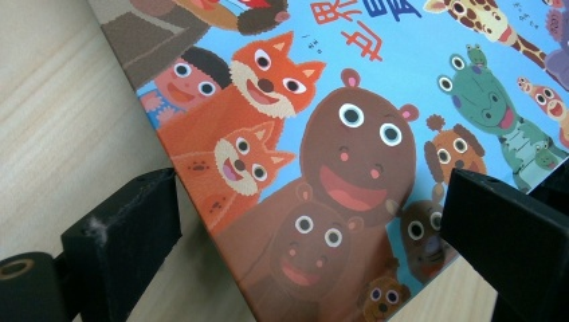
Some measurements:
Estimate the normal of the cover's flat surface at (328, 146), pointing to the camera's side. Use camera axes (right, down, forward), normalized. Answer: (0.28, -0.23, -0.93)
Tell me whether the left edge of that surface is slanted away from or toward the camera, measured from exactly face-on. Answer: Toward the camera.
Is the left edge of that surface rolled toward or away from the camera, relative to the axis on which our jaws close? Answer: Toward the camera.
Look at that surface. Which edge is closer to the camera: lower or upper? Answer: The lower edge.
